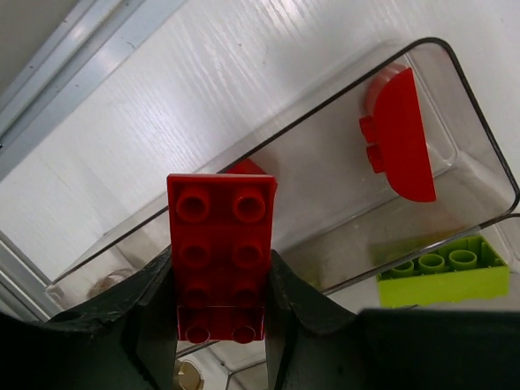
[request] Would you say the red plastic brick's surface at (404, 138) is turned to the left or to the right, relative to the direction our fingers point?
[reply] To the left.
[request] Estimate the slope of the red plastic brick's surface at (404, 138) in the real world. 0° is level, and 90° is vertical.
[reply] 13 degrees.
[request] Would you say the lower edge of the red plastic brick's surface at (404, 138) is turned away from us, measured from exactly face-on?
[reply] Yes.
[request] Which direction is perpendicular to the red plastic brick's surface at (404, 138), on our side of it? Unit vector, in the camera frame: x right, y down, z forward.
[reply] [-0.36, 0.32, -0.88]
